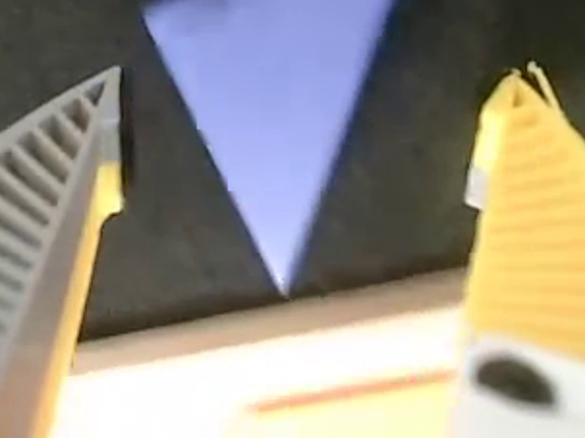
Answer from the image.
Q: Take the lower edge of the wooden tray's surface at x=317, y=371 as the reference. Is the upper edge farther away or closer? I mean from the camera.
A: Closer
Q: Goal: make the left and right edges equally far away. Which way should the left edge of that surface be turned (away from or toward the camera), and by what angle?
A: Turn it 6° toward the camera
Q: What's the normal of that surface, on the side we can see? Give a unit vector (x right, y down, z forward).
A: x=-0.09, y=0.57, z=-0.82
